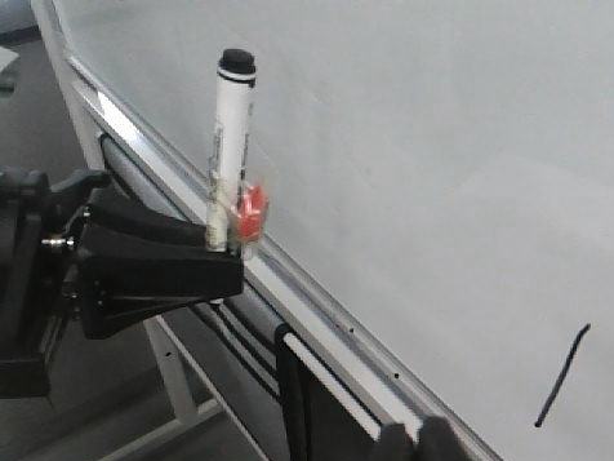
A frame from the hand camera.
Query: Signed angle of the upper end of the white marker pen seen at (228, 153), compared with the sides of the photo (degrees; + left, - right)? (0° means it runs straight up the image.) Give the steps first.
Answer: Ends: upper (243, 50); lower (214, 251)
Result: -8
